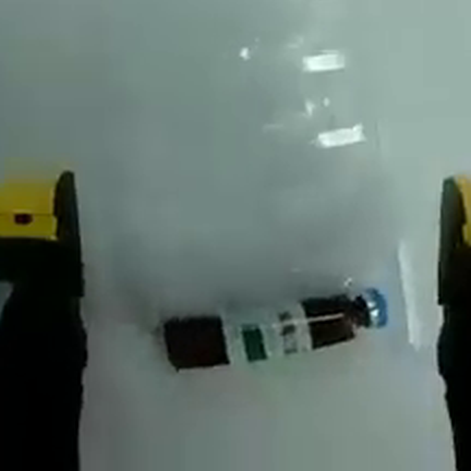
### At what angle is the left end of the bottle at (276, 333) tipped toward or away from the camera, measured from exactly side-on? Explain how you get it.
Ends: left (165, 348); right (385, 304)
Axis, right to left (right, down, forward): [-0.98, 0.16, -0.09]
Result: 8 degrees toward the camera

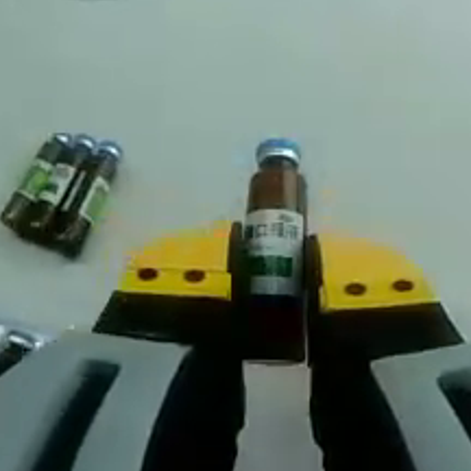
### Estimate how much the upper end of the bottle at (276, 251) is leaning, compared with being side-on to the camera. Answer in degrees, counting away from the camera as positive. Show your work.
Ends: upper (279, 140); lower (274, 360)
Axis, lower to upper (right, down, forward): [0.08, -0.90, 0.43]
Result: 25

